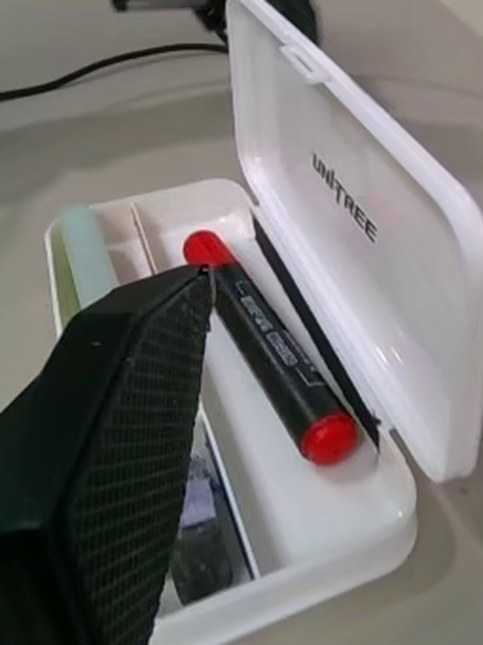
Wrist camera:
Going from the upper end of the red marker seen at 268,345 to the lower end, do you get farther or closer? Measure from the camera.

Closer

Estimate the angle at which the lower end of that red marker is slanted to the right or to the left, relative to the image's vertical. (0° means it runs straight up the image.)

31 degrees right

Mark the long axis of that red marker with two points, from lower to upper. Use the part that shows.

338,462 and 199,230

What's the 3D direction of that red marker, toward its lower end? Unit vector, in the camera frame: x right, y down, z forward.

[0.34, 0.59, -0.73]

